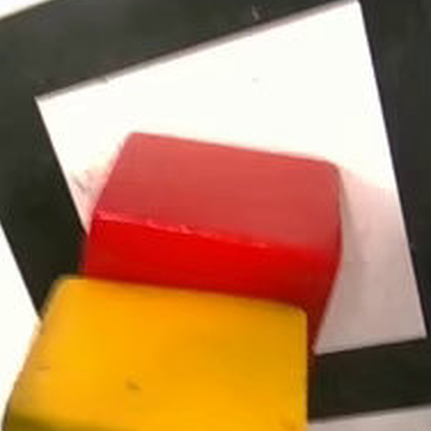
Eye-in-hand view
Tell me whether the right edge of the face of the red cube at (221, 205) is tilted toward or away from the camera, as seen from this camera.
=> away
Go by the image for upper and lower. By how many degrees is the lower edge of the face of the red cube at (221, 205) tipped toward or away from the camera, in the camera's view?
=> toward by 65 deg
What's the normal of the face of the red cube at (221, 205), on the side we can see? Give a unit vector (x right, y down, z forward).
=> (0.16, -0.89, -0.43)
